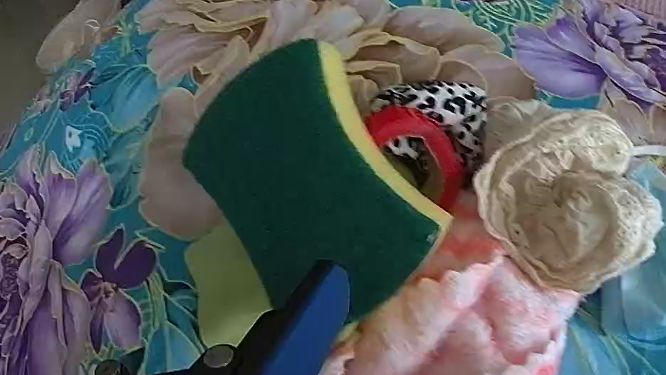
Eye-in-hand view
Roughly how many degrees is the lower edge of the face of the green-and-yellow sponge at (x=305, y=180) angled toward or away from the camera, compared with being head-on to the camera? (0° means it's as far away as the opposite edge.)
4 deg away.
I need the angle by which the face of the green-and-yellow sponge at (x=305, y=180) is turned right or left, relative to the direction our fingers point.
1 deg left.
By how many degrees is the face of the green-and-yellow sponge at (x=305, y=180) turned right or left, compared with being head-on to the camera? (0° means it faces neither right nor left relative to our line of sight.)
27 deg left.
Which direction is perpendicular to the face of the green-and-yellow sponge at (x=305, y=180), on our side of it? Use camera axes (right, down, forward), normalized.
(-0.40, 0.08, -0.91)
